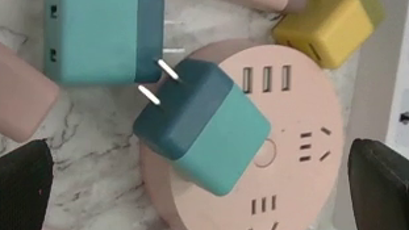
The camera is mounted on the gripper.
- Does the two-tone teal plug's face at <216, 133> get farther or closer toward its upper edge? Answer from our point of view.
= Closer.
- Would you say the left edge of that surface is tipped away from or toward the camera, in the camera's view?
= Toward.
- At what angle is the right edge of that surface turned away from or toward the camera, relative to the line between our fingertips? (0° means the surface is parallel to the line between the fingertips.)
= 34 degrees away.
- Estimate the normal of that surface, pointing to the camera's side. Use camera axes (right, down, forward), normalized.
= (0.54, 0.20, -0.82)
